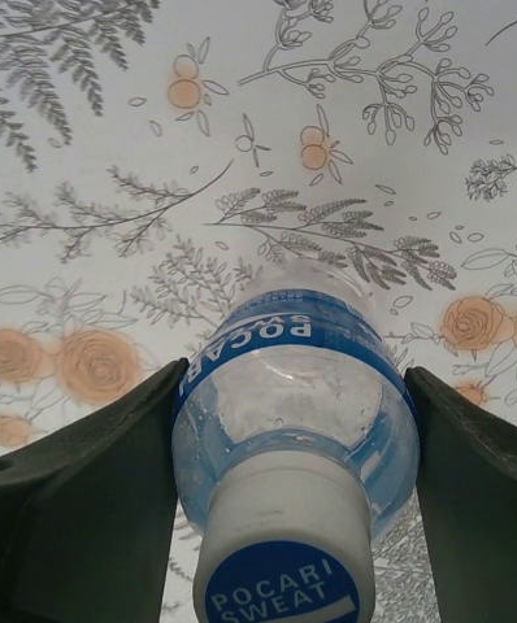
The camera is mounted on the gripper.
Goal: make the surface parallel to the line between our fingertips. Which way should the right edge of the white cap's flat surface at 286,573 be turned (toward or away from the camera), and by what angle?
Turn it away from the camera by 1°.
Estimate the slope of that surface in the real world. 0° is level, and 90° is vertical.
3°.
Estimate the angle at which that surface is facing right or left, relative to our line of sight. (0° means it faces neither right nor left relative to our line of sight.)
Left by 4°.
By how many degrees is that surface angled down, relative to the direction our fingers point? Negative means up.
-35
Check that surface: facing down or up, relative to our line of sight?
Down.
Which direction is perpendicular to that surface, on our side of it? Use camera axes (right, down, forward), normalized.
x=-0.11, y=0.27, z=-0.96
